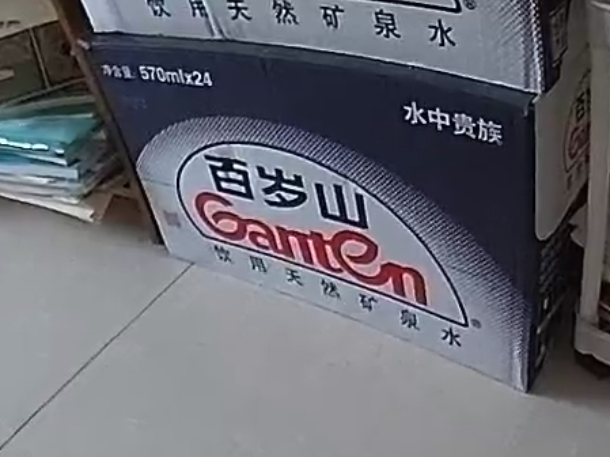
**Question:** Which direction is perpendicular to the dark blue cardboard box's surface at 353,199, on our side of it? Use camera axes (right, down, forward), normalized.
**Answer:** [-0.53, 0.55, -0.64]

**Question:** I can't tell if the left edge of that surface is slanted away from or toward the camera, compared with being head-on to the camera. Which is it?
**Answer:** Away from the camera

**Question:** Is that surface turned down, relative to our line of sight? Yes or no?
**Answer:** Yes

